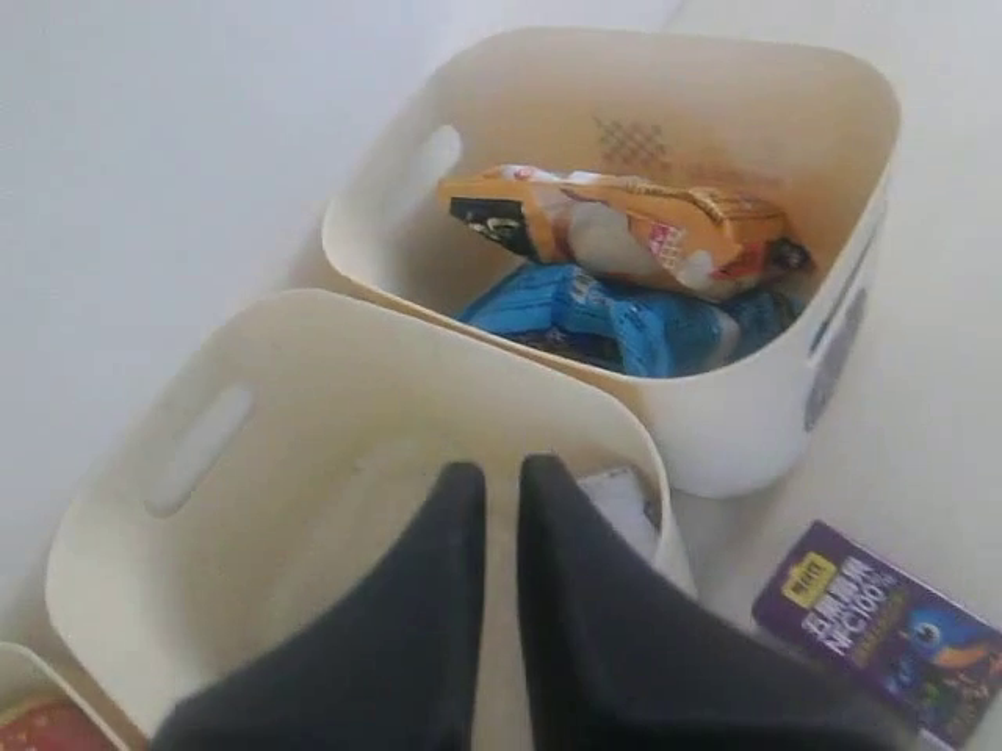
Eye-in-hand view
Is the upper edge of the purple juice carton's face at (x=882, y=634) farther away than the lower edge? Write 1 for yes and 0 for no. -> 1
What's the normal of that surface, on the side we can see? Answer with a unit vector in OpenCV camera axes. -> x=-0.36, y=-0.49, z=-0.79
